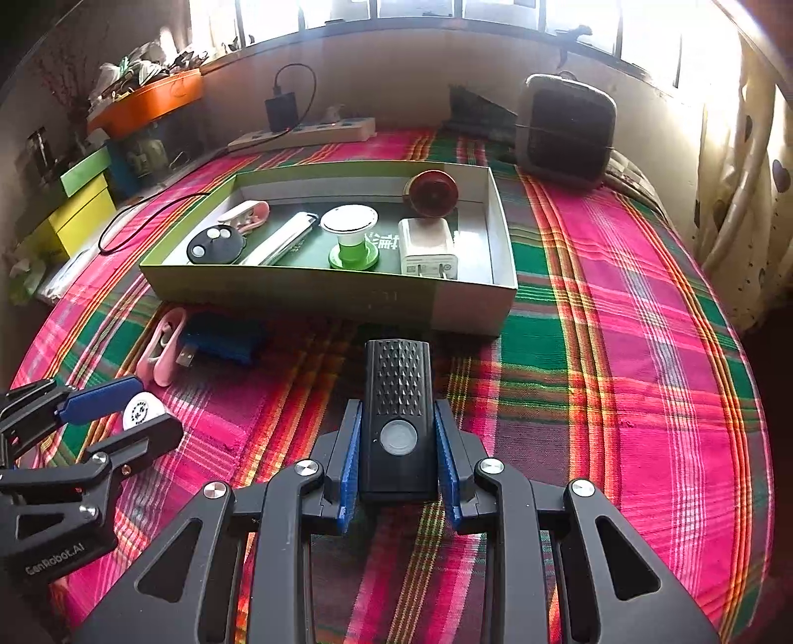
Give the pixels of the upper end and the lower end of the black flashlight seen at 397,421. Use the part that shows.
399,339 and 395,503
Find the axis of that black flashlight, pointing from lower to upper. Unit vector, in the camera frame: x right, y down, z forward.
x=0.02, y=-0.83, z=0.55
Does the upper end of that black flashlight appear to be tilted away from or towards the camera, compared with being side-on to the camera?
away
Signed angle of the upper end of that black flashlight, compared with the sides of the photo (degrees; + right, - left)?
1
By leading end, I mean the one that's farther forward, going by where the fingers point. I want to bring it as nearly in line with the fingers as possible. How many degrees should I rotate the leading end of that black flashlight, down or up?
turn it down by 44°
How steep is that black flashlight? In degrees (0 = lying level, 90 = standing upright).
7°
